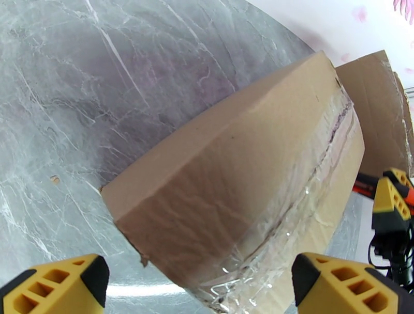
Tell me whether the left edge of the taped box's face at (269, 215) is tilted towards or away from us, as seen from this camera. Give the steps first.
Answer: Normal (right, down, forward): x=0.41, y=-0.05, z=-0.91
Result: towards
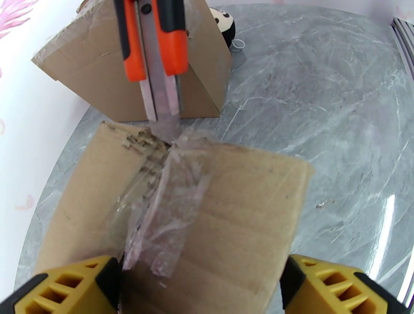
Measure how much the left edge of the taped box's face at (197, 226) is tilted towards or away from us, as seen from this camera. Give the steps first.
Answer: Normal (right, down, forward): x=-0.31, y=-0.43, z=-0.85
Result: away by 21°
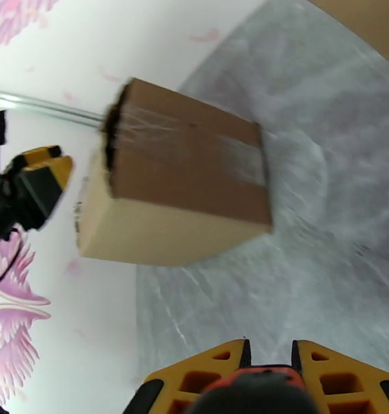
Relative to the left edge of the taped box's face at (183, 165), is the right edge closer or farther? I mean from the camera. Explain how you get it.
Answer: Normal (right, down, forward): x=0.48, y=-0.34, z=-0.81
Result: farther
